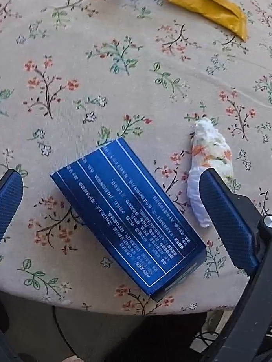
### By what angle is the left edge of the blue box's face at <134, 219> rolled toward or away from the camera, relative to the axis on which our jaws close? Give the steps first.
Normal (right, down, forward): x=0.25, y=-0.07, z=-0.97
Line between the fingertips: x=0.99, y=-0.01, z=0.11
Result: toward by 8°

